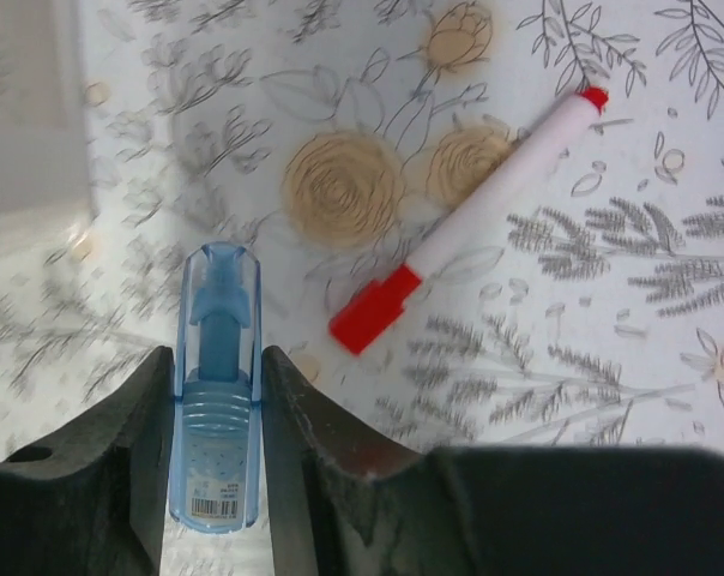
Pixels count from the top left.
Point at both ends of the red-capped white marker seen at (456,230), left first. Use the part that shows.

(339,341) and (603,90)

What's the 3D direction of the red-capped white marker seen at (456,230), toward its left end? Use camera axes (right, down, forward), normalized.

x=-0.71, y=0.70, z=0.05

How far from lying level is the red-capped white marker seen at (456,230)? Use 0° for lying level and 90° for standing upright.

3°

